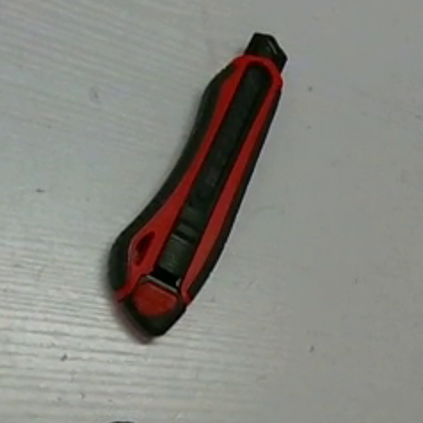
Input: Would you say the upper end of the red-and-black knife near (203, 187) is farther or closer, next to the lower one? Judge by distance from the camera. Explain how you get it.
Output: Ends: upper (277, 41); lower (134, 327)
Axis, lower to upper (right, down, forward): (0.40, -0.79, 0.46)
Result: farther
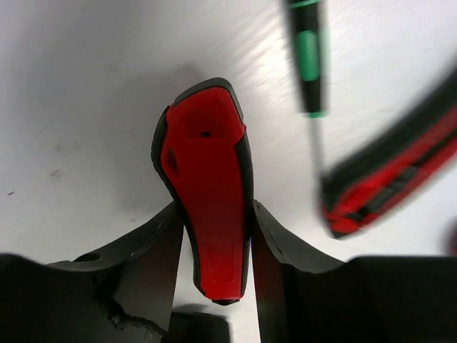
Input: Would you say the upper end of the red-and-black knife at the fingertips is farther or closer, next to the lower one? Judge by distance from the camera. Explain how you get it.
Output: Ends: upper (195, 80); lower (227, 304)
Axis, lower to upper (right, down, forward): (-0.07, -0.80, -0.60)
Result: closer
